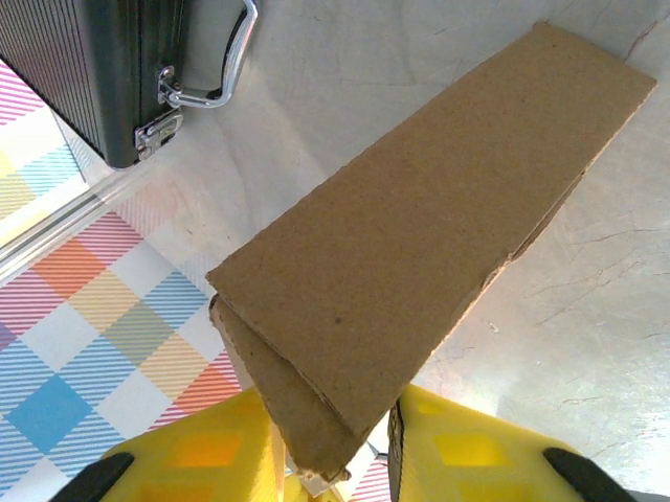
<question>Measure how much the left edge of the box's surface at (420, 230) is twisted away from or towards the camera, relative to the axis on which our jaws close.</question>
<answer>3° towards</answer>
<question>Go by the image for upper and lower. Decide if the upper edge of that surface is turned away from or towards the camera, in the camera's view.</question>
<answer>away</answer>
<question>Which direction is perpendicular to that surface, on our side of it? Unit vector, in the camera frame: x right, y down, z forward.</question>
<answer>[0.04, -0.48, -0.88]</answer>
